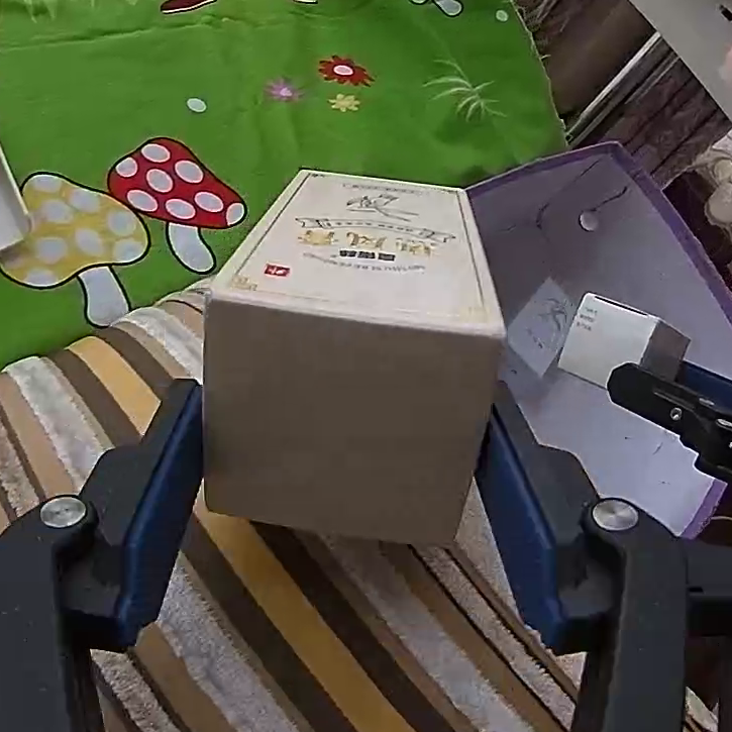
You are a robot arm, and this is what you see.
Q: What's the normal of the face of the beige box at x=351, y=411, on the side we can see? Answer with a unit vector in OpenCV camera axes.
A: [-0.09, 0.44, -0.90]
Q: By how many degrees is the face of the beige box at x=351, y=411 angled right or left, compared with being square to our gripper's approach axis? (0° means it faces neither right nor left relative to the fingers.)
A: 8 deg left
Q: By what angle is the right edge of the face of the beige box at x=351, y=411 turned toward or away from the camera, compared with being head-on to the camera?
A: 7 deg toward
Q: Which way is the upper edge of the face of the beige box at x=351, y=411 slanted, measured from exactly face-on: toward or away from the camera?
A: toward
